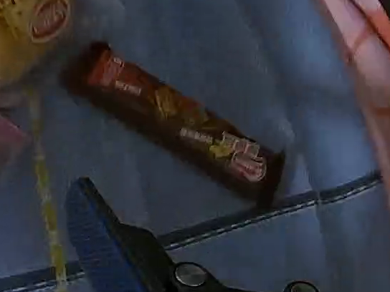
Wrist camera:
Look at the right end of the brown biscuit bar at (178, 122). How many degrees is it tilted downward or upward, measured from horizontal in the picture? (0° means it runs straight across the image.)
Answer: Down by 33°.
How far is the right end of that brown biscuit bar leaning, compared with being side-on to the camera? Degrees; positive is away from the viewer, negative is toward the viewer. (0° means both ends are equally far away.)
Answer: 7
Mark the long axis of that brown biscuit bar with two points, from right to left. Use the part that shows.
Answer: (279, 190) and (73, 58)
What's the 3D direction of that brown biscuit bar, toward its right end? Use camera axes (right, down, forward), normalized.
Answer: x=0.84, y=0.52, z=0.18
